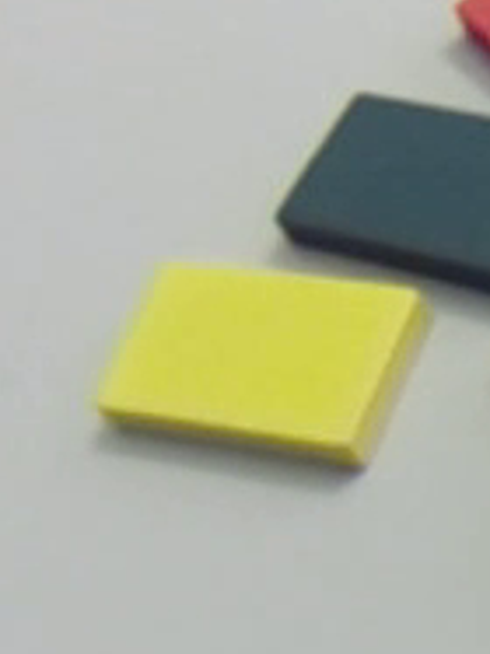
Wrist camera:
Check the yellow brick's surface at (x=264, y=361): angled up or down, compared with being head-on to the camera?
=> up
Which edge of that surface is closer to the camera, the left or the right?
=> the right edge
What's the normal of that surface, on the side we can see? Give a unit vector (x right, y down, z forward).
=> [-0.49, -0.52, -0.70]
